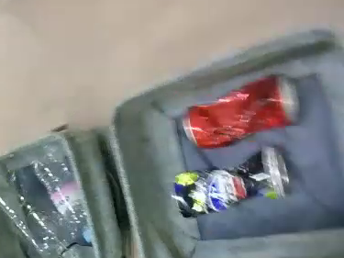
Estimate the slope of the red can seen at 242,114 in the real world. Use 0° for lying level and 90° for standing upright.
9°
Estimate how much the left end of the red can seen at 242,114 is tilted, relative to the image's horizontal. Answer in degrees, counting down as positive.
21
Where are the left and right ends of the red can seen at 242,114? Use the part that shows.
186,135 and 297,93
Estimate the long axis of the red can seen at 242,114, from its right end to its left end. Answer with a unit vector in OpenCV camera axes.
x=-0.88, y=0.37, z=0.29
